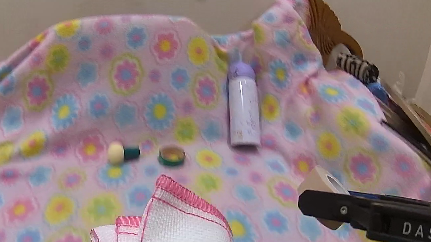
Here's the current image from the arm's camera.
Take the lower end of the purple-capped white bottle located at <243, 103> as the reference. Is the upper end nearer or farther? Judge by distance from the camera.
farther

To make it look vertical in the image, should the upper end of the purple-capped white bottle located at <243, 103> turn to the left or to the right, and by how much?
turn it right by 5 deg

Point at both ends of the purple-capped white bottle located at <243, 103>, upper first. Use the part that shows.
<239, 61> and <246, 146>

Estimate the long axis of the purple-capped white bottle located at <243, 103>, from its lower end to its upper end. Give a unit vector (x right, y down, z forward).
(-0.03, -0.96, 0.29)

